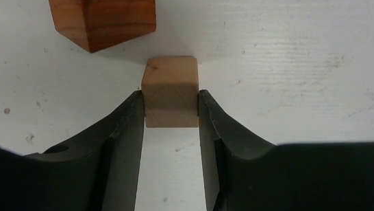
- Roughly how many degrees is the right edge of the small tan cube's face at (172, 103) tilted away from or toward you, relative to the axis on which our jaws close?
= toward me by 4 deg
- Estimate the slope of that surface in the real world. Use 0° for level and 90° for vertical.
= 6 deg
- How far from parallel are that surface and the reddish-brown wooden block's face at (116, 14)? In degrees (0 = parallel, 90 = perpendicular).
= 48 deg
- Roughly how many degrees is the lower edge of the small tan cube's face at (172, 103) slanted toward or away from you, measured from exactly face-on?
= away from me by 33 deg
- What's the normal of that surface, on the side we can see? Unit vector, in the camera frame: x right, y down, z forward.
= x=-0.05, y=0.54, z=-0.84
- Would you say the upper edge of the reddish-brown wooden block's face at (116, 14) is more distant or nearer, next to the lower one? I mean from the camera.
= nearer
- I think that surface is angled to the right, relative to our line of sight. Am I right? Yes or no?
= yes
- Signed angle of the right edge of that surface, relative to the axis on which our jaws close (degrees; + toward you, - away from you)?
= -44
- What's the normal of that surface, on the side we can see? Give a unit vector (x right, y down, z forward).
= x=0.71, y=0.42, z=-0.57
